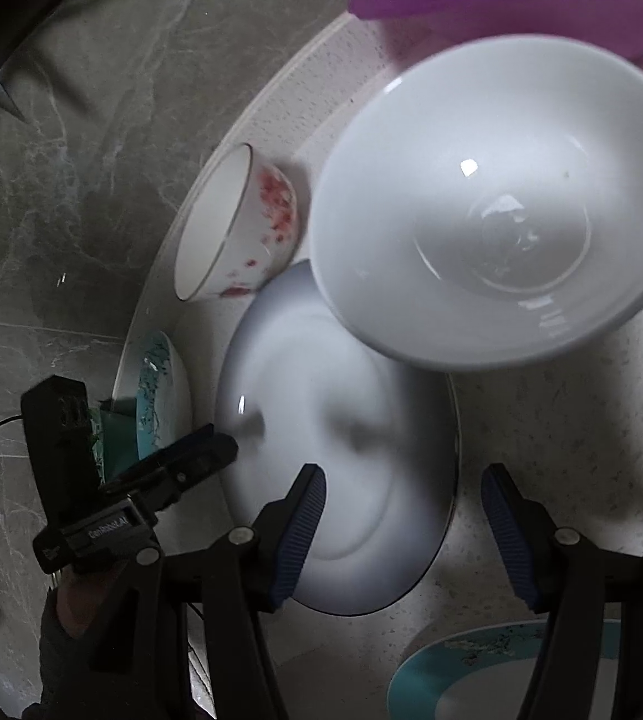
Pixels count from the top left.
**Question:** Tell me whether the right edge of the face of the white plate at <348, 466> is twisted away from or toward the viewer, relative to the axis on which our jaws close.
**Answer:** toward

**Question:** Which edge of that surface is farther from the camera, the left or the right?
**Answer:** left

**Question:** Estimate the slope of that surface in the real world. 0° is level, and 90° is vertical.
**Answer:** 2 degrees

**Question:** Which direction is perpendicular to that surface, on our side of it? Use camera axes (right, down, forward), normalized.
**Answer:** x=-0.75, y=-0.15, z=-0.65

